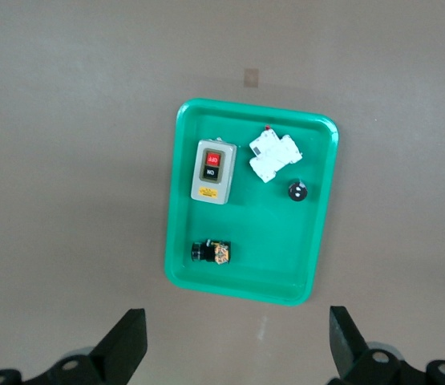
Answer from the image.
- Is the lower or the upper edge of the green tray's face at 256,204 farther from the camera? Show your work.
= Normal (right, down, forward): x=-0.20, y=0.17, z=-0.97
Result: lower
